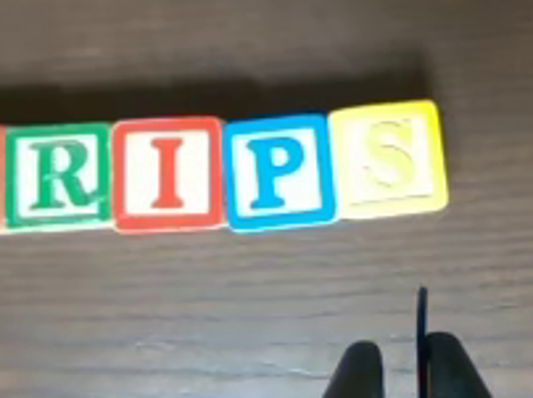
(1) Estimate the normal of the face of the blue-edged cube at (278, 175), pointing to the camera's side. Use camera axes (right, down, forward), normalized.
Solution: [-0.13, -0.05, -0.99]
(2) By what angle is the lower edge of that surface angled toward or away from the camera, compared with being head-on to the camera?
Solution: 5° toward
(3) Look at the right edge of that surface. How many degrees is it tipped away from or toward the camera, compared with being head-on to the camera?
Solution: 6° toward
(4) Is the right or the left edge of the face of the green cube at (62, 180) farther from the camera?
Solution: Left
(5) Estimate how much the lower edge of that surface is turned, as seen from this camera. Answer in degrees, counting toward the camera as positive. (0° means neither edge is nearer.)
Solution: 2
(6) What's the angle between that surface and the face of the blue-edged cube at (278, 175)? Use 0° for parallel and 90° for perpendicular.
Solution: 3°
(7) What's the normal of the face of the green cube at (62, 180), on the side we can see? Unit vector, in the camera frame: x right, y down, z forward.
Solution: [-0.14, -0.01, -0.99]
